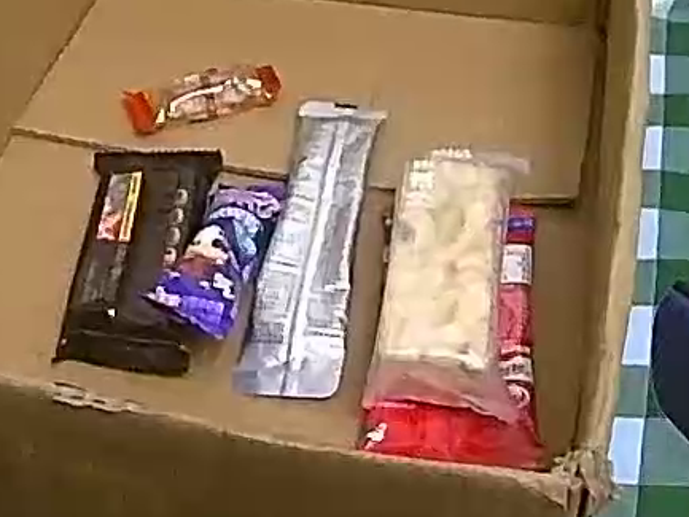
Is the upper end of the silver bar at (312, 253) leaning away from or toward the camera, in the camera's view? away
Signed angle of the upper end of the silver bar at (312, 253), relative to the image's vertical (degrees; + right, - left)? 12
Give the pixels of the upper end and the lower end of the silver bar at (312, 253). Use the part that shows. (342, 103) and (280, 402)
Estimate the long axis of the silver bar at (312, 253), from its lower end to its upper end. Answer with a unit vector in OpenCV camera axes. x=0.13, y=-0.76, z=0.64
